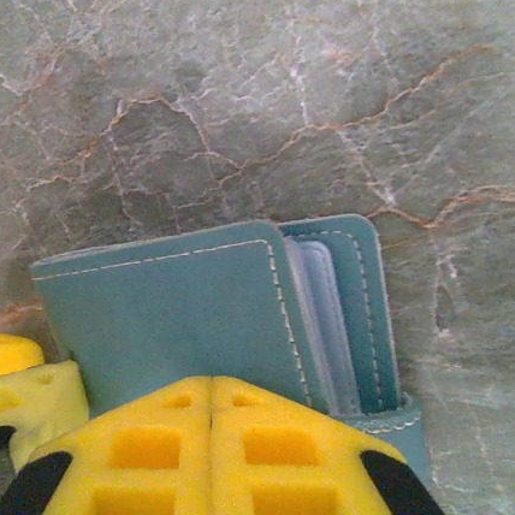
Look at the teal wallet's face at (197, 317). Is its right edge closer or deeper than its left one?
closer
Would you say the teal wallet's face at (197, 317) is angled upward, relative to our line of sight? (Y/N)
N
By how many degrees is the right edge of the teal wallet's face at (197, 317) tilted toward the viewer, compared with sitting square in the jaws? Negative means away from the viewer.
23
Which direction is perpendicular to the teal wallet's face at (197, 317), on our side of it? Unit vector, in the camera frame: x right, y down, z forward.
[-0.31, 0.22, -0.92]
